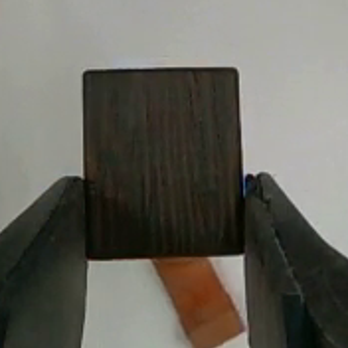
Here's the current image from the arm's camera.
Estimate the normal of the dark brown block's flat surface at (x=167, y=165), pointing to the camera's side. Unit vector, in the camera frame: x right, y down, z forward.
x=-0.06, y=-0.02, z=-1.00
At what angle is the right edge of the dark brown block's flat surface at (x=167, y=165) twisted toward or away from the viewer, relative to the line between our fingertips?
1 degree toward the viewer
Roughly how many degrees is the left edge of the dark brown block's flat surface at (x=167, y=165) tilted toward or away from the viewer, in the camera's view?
4 degrees away from the viewer
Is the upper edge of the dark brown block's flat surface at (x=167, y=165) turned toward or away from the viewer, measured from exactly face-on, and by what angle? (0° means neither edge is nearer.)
2 degrees away from the viewer
